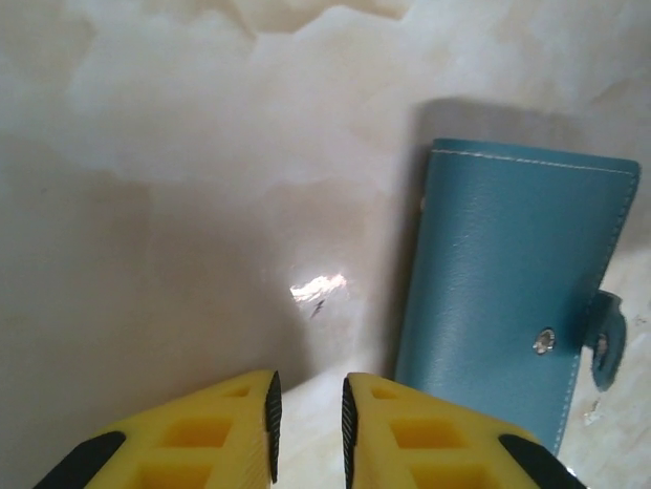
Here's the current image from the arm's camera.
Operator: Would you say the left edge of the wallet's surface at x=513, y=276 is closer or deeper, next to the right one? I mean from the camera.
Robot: closer
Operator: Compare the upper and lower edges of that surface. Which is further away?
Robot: the lower edge
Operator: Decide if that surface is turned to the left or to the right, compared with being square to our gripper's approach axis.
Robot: to the right
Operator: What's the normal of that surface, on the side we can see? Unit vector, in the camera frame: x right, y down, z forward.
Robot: x=0.43, y=0.27, z=-0.86
